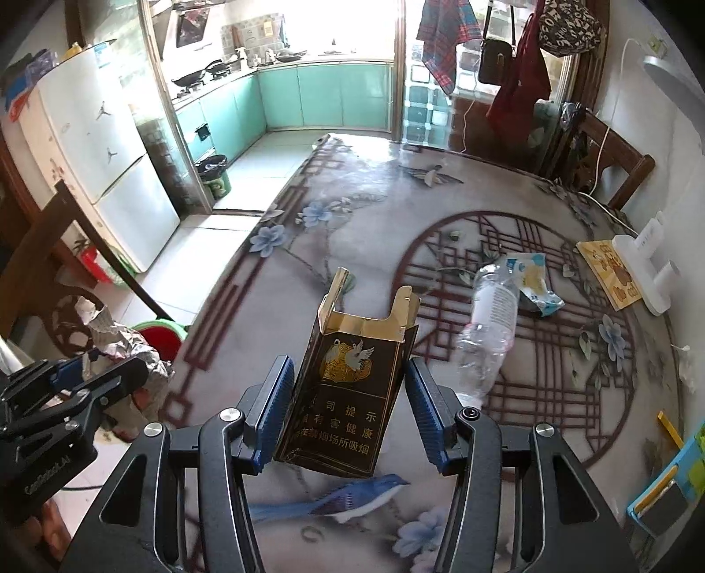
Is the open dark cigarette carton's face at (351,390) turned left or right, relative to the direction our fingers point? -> left
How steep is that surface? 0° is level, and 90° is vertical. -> 19°
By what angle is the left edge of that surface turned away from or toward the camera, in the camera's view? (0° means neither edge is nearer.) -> away by 8°
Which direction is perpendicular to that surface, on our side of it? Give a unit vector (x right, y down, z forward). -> (-0.13, -0.30, -0.94)
